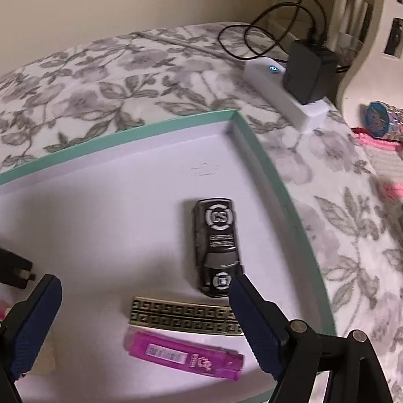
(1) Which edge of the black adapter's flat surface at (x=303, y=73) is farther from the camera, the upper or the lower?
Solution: Lower.
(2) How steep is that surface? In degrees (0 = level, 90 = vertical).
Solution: 89 degrees.
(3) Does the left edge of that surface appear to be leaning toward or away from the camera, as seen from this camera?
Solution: Away.
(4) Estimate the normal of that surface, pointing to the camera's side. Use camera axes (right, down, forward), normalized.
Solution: (-0.85, 0.45, -0.28)
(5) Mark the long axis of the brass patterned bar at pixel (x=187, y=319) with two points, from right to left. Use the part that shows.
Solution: (x=244, y=325) and (x=129, y=308)
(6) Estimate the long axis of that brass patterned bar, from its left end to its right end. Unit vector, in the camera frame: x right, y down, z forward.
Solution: (0.99, 0.12, 0.01)
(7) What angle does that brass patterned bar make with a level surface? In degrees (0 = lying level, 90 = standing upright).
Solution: 0 degrees.
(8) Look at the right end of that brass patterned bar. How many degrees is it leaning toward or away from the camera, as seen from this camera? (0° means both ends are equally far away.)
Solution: Away by 2 degrees.
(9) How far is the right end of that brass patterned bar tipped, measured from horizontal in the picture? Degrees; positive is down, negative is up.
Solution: 8
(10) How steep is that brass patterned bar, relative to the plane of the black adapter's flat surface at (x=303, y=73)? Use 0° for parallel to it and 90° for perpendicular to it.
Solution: 53 degrees.
